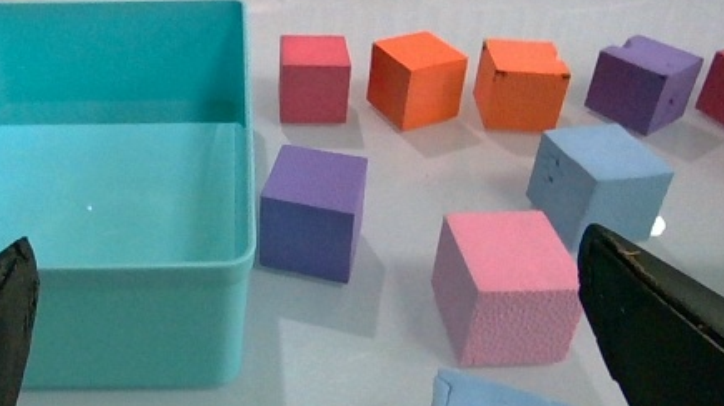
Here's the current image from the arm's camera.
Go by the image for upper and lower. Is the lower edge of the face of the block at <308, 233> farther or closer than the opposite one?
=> farther
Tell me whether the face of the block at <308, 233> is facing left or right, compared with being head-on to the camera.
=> left
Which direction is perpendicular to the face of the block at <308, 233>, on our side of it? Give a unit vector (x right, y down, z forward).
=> x=-0.14, y=0.64, z=-0.76
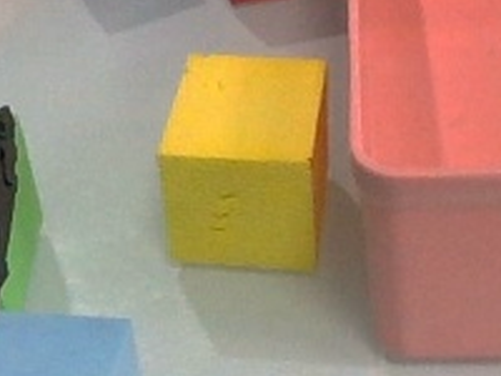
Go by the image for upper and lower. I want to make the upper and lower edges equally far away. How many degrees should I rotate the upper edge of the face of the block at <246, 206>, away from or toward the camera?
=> turn it 47° away from the camera
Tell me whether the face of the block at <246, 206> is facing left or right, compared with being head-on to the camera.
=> left
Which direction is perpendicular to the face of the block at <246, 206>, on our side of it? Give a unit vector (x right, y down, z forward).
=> x=-0.17, y=0.71, z=-0.69
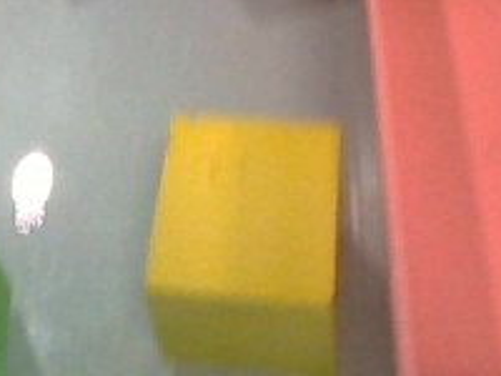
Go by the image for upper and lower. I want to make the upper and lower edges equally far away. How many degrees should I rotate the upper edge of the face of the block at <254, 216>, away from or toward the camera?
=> turn it 26° toward the camera
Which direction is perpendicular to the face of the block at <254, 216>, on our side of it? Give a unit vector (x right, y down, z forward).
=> x=-0.07, y=-0.46, z=-0.89
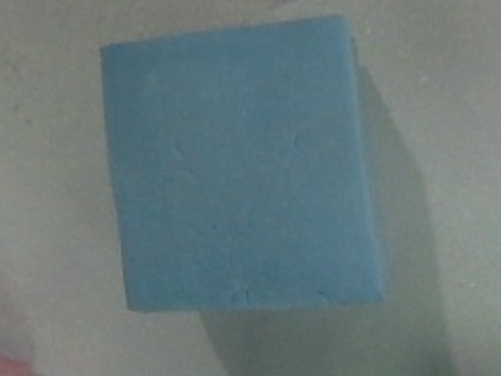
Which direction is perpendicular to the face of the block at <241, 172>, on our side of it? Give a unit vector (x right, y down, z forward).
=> x=-0.16, y=0.01, z=-0.99
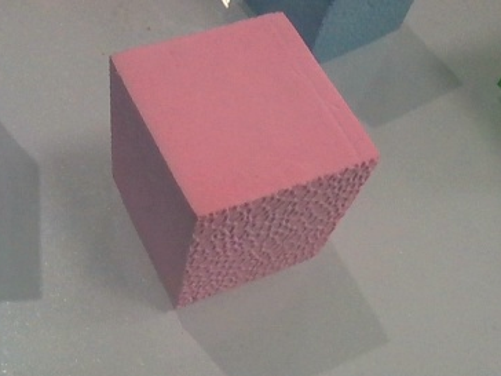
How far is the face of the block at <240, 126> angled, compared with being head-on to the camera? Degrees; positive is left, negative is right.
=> -13
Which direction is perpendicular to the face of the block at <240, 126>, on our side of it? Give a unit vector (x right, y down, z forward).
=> x=0.19, y=-0.58, z=-0.79
